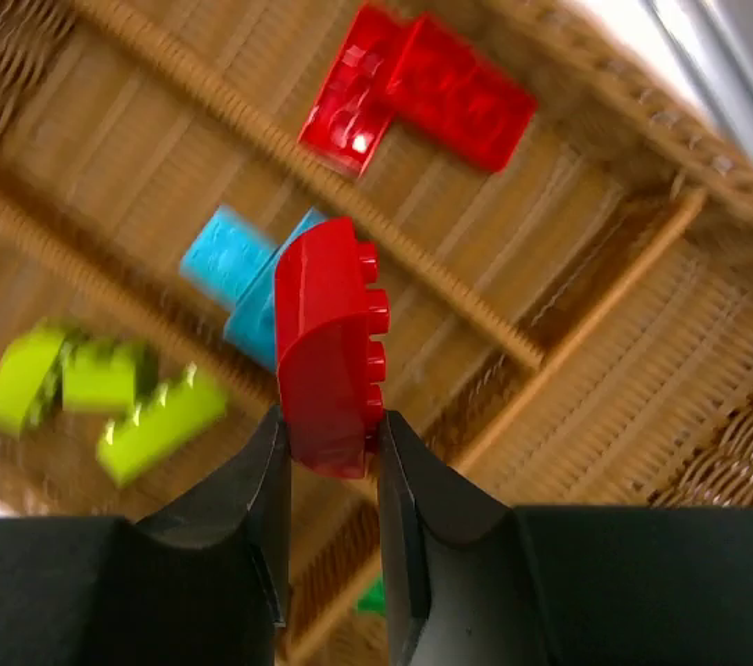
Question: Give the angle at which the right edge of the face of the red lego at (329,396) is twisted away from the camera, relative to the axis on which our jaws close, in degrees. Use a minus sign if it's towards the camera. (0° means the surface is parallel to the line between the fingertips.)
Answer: 0

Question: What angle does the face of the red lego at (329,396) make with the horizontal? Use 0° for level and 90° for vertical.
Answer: 34°

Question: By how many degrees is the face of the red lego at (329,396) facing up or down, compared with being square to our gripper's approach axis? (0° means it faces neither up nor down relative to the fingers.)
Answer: 6° up

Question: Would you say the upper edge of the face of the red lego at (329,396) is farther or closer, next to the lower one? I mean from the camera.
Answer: closer

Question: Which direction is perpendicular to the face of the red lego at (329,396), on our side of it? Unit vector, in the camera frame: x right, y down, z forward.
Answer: [0.05, 0.68, -0.73]

